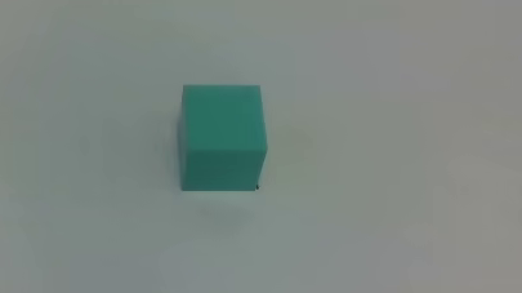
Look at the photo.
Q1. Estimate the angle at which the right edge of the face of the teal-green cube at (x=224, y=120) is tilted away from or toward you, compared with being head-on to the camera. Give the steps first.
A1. Normal (right, down, forward): [0.12, -0.52, -0.85]
Result: Away by 6 deg

